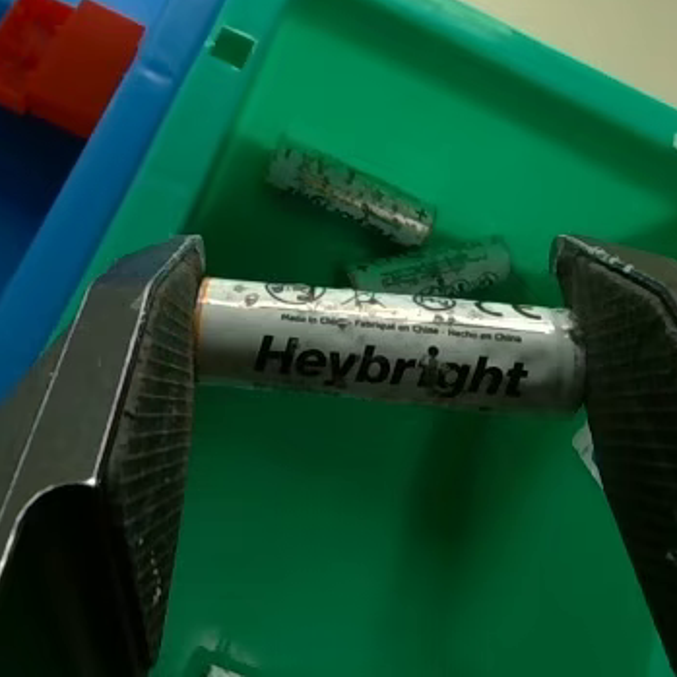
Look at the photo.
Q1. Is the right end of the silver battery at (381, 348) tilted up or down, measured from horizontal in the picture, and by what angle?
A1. 5 degrees down

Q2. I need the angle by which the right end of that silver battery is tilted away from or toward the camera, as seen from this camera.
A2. 5 degrees away

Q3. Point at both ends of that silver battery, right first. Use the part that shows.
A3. (585, 367) and (194, 330)

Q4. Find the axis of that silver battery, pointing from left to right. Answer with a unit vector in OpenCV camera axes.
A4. x=1.00, y=0.09, z=0.03

